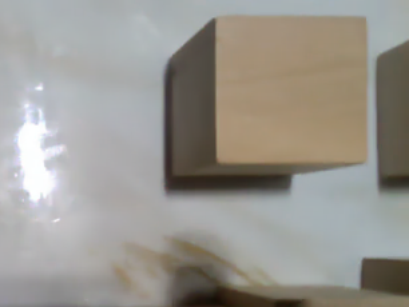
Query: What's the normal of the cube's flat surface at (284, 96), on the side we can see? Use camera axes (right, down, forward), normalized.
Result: x=0.33, y=-0.12, z=-0.94
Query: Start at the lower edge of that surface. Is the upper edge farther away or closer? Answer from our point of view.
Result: farther away
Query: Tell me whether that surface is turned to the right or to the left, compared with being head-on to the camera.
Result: right
